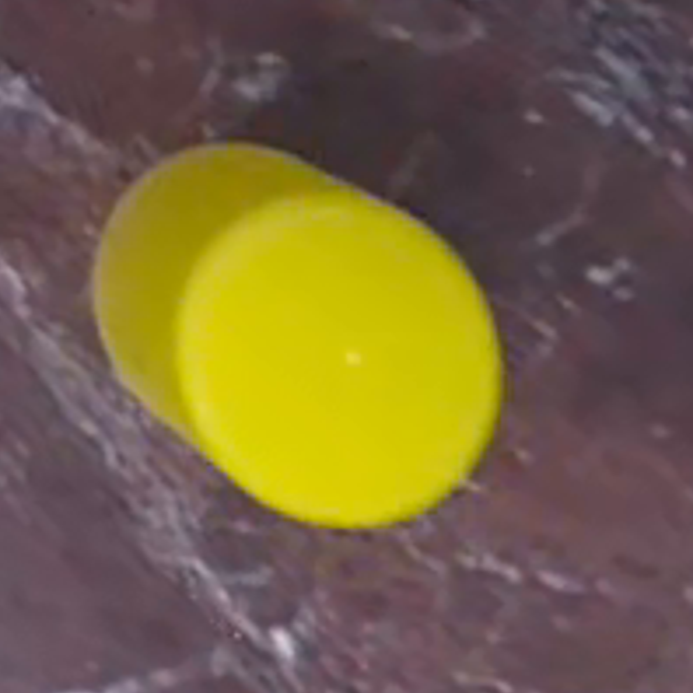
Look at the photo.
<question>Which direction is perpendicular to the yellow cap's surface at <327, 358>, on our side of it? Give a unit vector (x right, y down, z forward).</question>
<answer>[0.30, 0.18, -0.94]</answer>
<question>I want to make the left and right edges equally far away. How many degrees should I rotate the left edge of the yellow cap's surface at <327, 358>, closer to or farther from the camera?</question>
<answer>Turn it farther from the camera by 17°.</answer>
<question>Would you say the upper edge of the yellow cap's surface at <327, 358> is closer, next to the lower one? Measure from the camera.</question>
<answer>Yes.</answer>
